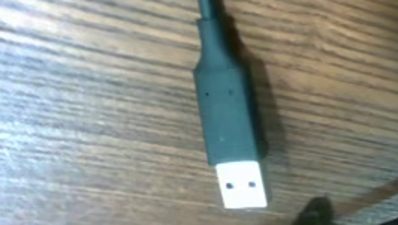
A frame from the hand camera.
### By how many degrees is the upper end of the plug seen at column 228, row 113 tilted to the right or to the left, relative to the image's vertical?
11 deg left

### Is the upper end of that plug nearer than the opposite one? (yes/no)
Yes

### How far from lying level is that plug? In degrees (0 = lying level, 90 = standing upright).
14 deg

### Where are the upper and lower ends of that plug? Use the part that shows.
column 210, row 18 and column 247, row 211

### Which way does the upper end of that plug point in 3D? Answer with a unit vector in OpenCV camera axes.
x=-0.20, y=-0.96, z=-0.21

